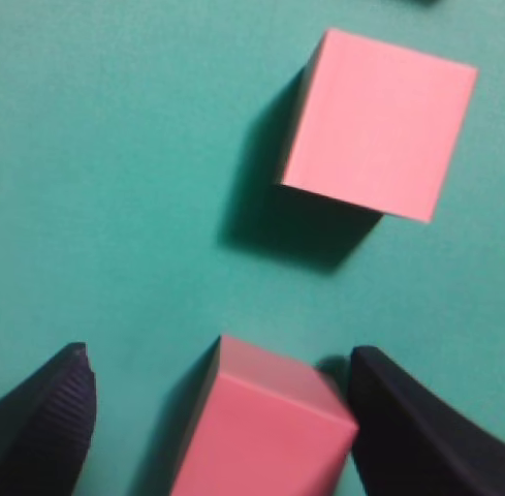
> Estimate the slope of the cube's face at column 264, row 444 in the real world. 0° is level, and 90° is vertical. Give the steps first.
Normal (right, down, forward): [0.03, 0.09, -1.00]
Up: [0.07, 0.15, -0.99]
Result: 4°.
